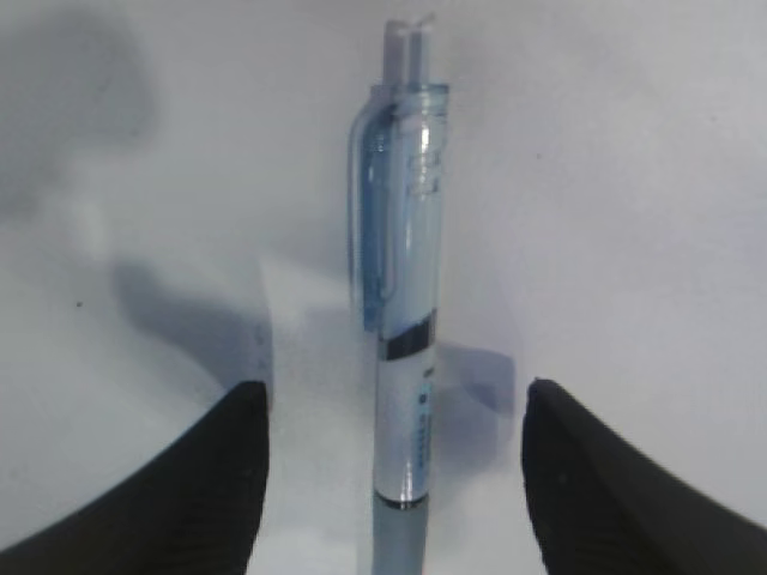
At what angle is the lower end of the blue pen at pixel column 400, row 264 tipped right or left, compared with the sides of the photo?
1° right.
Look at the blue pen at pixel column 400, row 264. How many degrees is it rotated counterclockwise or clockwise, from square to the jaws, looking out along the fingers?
2° counterclockwise.
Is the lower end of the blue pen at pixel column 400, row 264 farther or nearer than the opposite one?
Farther.
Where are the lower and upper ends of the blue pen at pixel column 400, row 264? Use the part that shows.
column 404, row 508 and column 396, row 19
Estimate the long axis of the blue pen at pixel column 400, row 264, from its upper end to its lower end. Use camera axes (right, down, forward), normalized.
(0.02, 0.97, 0.23)
